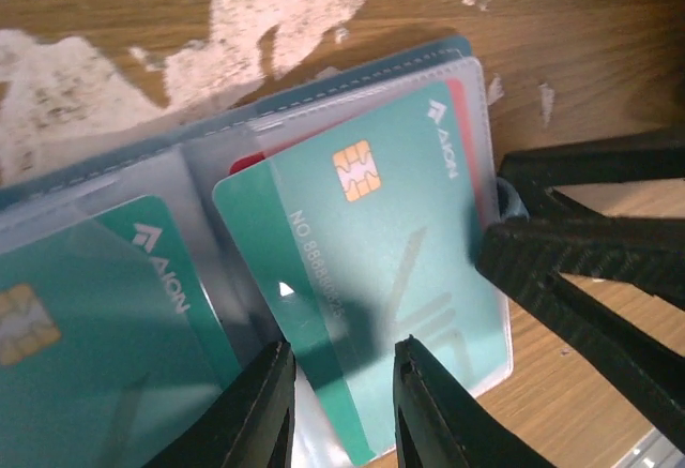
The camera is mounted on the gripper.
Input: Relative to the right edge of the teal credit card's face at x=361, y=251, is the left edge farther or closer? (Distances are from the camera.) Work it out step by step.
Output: Normal (right, down, forward): (0.44, 0.30, -0.85)
Result: closer
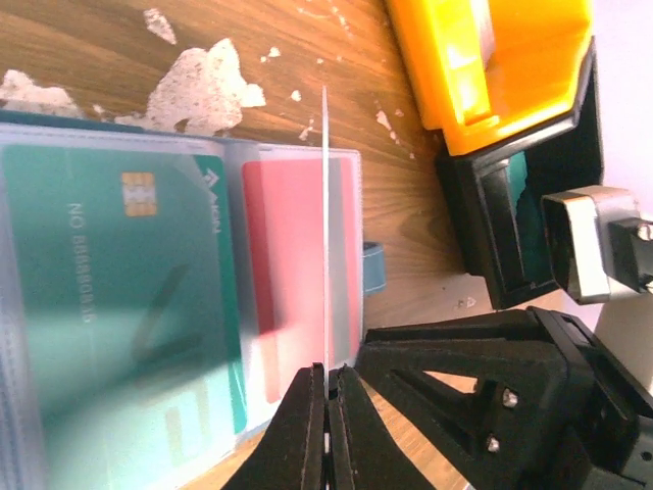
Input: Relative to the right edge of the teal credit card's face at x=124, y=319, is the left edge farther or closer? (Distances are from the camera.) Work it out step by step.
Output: Normal (right, down, forward): (0.77, 0.00, -0.63)
Result: closer
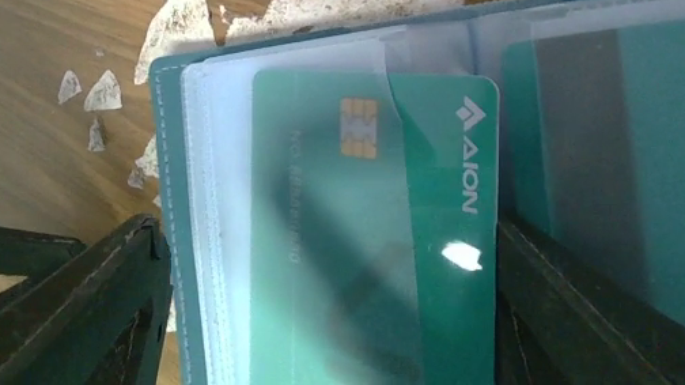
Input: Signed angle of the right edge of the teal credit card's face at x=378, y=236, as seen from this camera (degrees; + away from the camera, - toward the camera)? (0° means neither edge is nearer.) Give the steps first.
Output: Normal (right, down, forward): (-0.54, 0.22, -0.81)
Result: -31
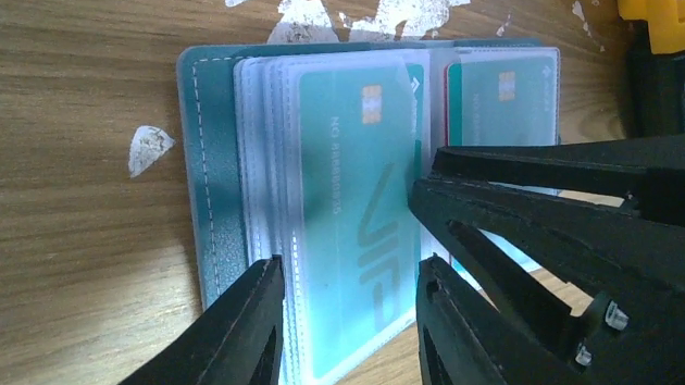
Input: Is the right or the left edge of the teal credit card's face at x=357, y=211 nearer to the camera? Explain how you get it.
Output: Normal (right, down, forward): (0.68, 0.21, -0.70)
Result: left
